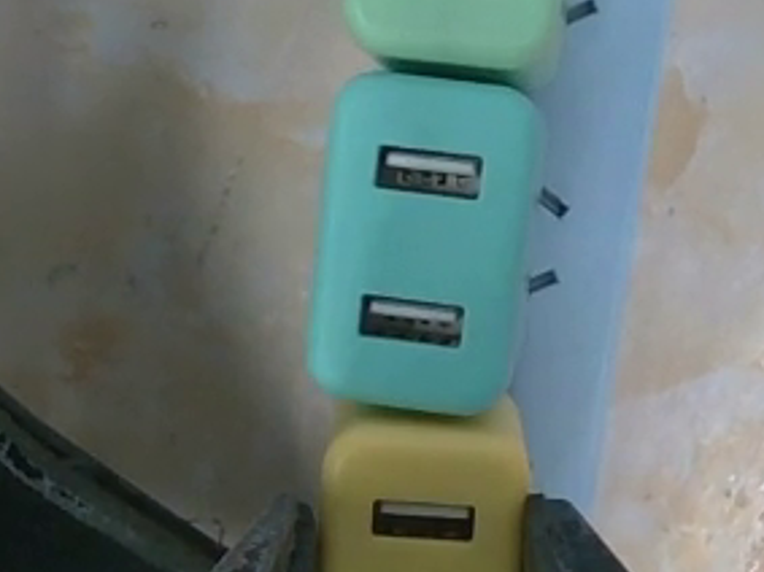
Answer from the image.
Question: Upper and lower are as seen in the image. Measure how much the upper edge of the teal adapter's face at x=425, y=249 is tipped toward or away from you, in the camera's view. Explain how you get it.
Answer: Normal (right, down, forward): (-0.16, 0.08, -0.98)
Result: Toward by 3 degrees.

